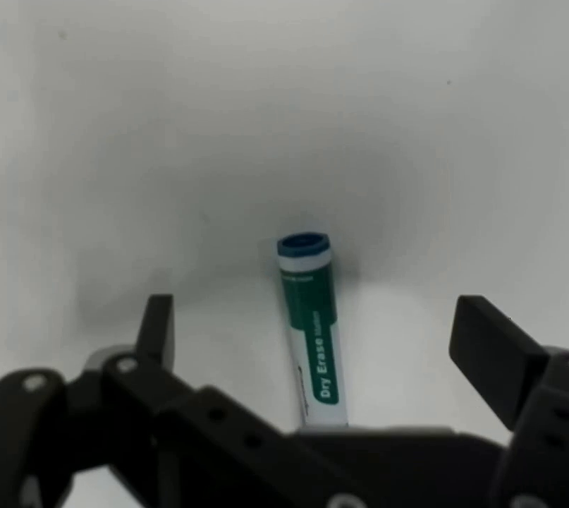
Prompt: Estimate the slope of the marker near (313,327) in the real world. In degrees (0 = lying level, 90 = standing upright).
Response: 4 degrees

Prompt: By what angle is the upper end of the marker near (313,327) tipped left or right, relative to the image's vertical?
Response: Left by 7 degrees

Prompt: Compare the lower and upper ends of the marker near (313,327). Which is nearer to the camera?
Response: Upper

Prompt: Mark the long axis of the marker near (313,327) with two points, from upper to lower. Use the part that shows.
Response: (302,232) and (326,426)

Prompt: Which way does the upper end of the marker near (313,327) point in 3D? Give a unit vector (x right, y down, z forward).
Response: (-0.13, -0.90, -0.41)

